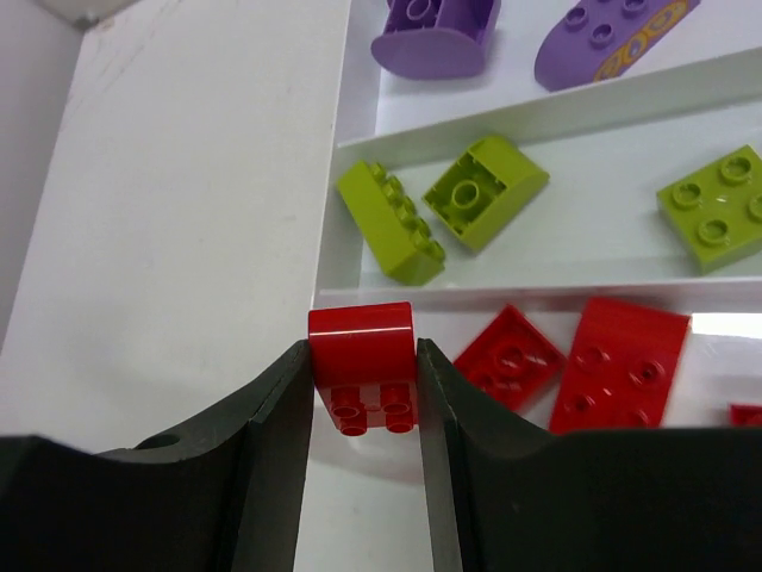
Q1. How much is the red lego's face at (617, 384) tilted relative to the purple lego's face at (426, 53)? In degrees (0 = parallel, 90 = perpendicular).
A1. 88°

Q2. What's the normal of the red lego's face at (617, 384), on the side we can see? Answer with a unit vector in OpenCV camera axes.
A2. x=-0.54, y=-0.24, z=-0.81

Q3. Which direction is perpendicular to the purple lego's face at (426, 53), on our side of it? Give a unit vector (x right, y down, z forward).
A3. x=-0.28, y=0.96, z=-0.06

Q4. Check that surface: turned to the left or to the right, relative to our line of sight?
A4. left

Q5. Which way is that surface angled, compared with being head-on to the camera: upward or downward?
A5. down

